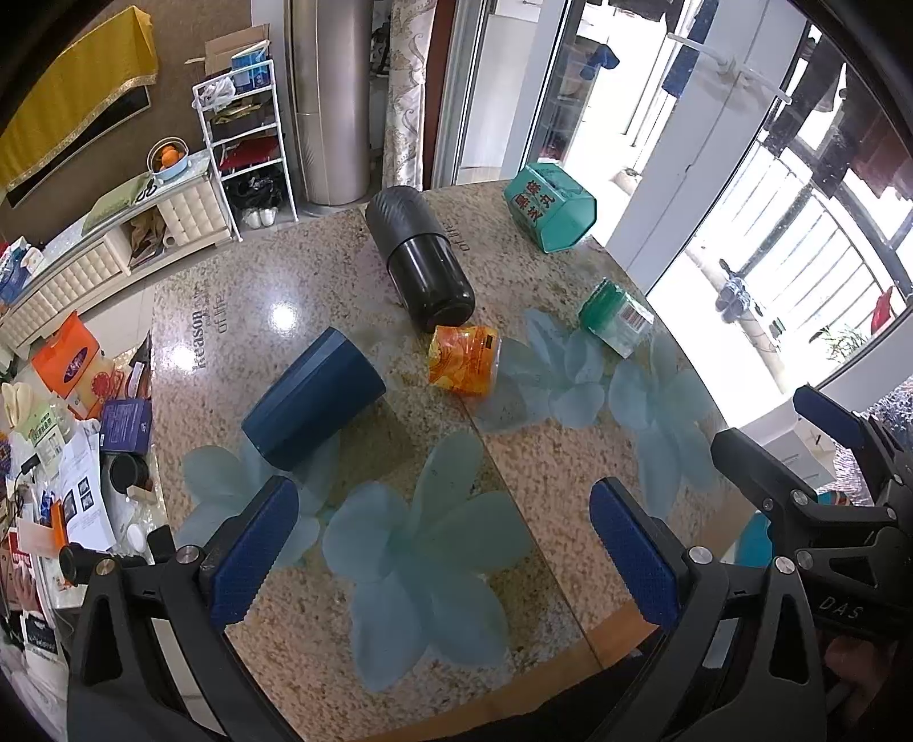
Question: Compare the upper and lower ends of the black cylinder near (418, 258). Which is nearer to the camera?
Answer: the lower end

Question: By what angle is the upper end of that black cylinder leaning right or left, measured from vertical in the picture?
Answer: left by 24 degrees

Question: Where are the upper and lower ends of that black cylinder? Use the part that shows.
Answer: (386, 188) and (449, 329)

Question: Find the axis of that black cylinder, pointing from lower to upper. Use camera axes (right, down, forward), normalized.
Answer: x=-0.38, y=-0.89, z=0.25

